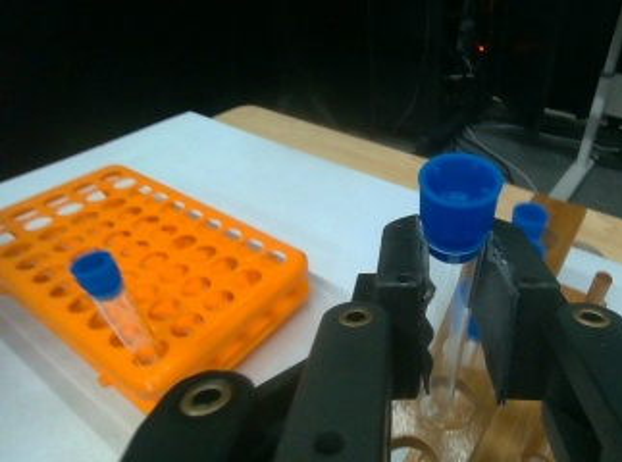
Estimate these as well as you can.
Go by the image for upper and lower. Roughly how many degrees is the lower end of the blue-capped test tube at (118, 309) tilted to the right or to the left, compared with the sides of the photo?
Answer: 31° right
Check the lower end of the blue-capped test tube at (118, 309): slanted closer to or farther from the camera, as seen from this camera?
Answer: Farther
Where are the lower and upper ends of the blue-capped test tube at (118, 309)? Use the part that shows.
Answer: (150, 363) and (85, 254)
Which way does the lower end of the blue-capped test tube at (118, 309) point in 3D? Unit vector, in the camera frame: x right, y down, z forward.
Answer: x=0.05, y=0.73, z=0.68
